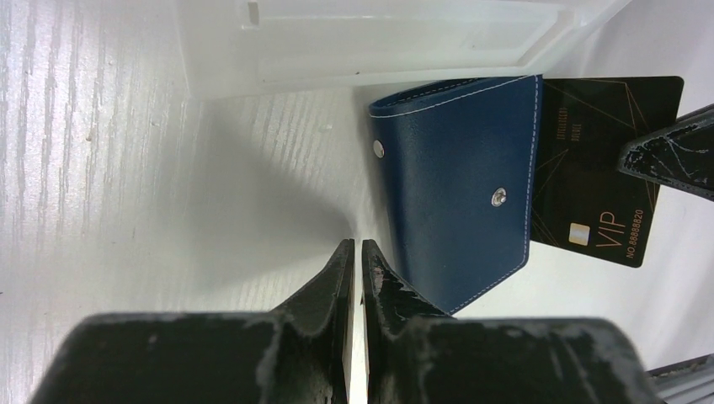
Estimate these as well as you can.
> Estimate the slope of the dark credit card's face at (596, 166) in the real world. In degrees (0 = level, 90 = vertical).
72°
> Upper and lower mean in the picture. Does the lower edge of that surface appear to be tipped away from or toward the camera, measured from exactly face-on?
Away from the camera
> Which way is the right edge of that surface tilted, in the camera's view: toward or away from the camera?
Toward the camera
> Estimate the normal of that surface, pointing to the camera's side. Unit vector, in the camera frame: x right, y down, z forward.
(-0.73, 0.34, -0.60)
